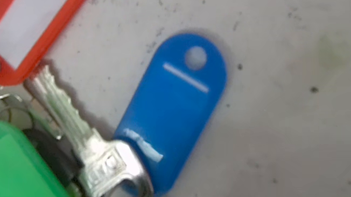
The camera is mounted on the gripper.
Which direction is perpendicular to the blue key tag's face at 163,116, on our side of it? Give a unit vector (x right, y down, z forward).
x=-0.19, y=0.13, z=-0.97
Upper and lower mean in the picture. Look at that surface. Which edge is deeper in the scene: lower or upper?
the lower edge
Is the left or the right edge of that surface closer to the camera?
the right edge
